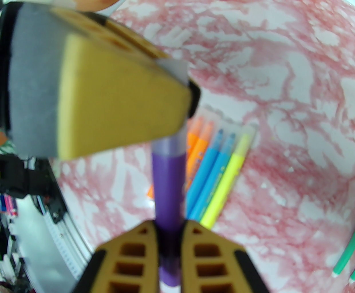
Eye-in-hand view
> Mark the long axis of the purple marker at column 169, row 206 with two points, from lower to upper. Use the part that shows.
column 170, row 286 and column 169, row 123
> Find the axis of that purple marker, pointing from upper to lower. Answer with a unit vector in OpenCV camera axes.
(-0.01, 0.98, 0.22)
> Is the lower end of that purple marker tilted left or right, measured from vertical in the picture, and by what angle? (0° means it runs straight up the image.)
0 deg
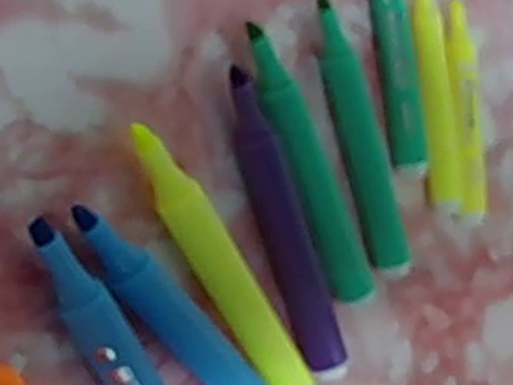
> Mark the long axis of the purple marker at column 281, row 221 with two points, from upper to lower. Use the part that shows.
column 232, row 67 and column 330, row 376
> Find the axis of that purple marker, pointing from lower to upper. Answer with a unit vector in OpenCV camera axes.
(-0.30, -0.92, -0.24)
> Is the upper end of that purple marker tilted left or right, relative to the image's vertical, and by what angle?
18 deg left
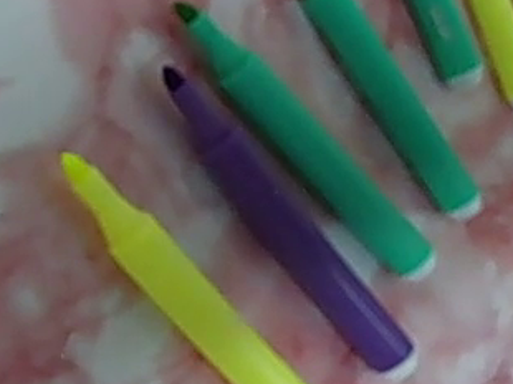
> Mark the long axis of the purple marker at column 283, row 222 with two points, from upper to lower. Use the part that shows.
column 166, row 65 and column 404, row 376
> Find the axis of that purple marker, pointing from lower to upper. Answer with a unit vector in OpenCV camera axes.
(-0.59, -0.76, -0.26)
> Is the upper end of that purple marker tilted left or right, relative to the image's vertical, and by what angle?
38 deg left
